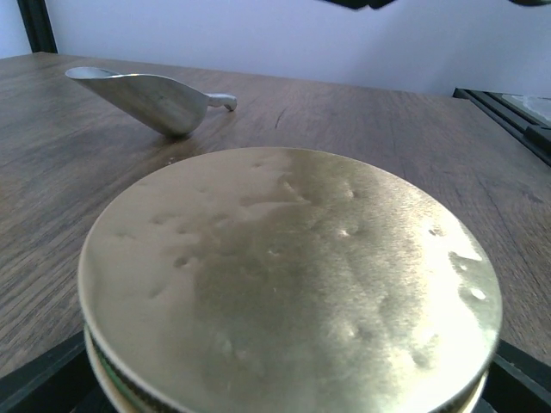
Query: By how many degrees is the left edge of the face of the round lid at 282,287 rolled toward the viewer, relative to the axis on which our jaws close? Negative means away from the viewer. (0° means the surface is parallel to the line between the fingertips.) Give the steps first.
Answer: Normal (right, down, forward): x=0.05, y=-0.80, z=-0.60
Line between the fingertips: x=1.00, y=-0.01, z=-0.02
Result: 4
